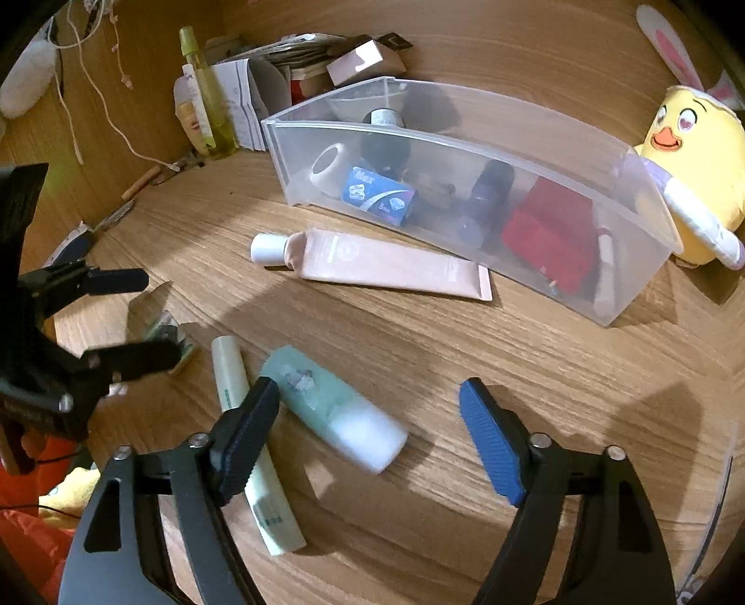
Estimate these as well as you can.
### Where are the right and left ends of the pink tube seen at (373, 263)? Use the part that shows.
(494, 284) and (250, 248)

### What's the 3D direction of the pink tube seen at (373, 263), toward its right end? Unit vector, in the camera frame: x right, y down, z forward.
[0.98, 0.16, -0.13]

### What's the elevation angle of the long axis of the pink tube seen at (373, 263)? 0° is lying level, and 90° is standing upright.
4 deg.

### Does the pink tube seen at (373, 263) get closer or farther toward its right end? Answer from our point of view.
Closer.

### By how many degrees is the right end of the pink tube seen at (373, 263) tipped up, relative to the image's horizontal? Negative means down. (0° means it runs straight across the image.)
-8

